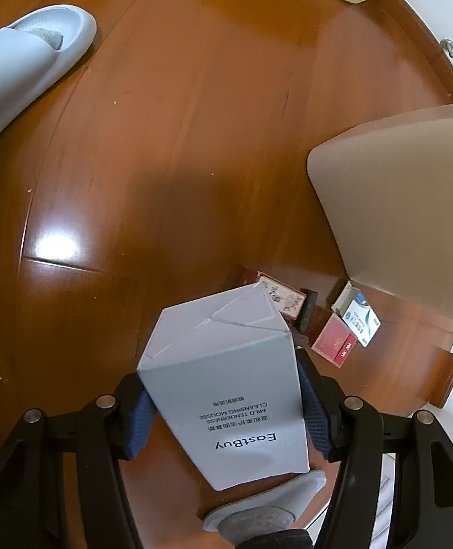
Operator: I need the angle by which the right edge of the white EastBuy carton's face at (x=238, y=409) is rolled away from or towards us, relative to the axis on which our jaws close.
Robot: 2 degrees away from us
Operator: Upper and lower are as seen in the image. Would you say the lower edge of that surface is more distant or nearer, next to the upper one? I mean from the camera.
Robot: More distant
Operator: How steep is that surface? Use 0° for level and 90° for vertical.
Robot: 21 degrees
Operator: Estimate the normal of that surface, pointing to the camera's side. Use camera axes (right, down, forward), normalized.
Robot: x=0.06, y=0.20, z=-0.98
